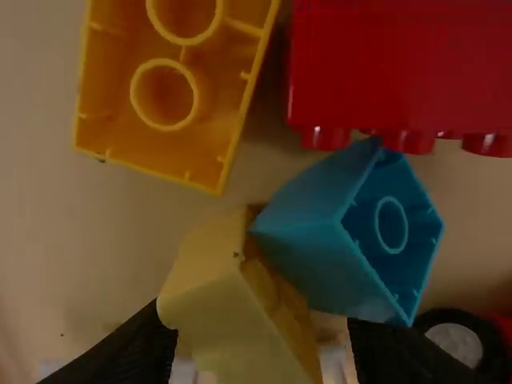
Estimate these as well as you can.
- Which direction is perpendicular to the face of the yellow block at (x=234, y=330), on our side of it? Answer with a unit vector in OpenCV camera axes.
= [-0.14, 0.37, -0.92]
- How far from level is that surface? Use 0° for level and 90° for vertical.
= 7 degrees
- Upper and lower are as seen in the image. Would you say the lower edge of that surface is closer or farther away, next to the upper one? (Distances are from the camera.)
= farther away
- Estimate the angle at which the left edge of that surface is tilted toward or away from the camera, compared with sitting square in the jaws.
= away by 7 degrees
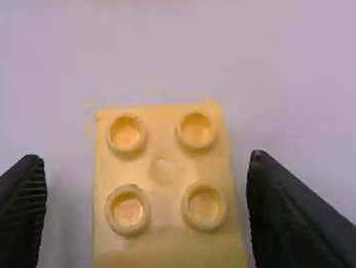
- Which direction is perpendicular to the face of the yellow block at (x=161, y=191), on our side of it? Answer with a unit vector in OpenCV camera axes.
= [0.08, -0.30, -0.95]
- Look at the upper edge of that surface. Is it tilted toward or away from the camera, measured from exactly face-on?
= away
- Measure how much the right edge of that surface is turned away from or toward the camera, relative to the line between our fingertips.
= away by 1 degree
